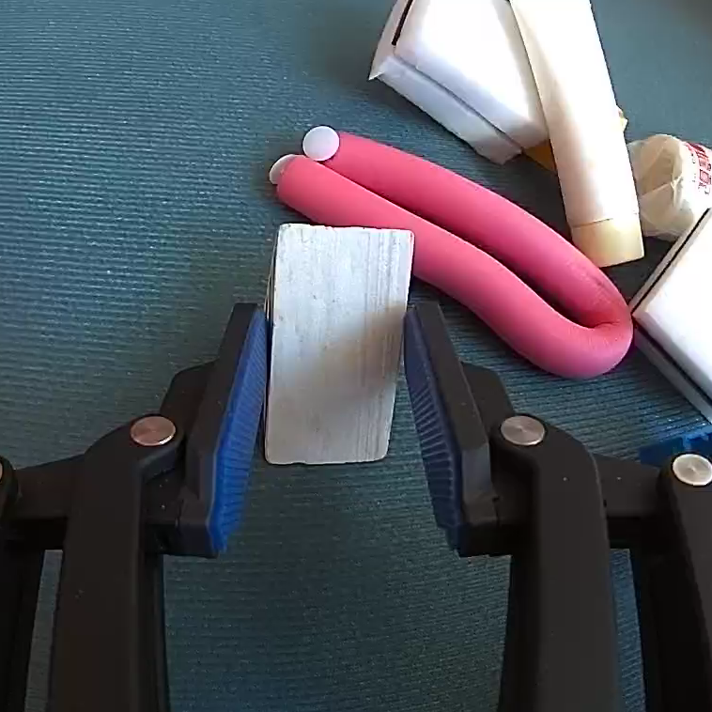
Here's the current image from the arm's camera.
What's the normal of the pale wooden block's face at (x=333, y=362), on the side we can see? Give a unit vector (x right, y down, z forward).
(0.17, 0.38, -0.91)

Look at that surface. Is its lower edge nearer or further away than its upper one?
Further away

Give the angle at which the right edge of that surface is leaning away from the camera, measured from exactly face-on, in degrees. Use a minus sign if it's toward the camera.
8

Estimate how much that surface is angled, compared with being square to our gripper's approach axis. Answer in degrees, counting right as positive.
7

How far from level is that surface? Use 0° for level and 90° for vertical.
45°

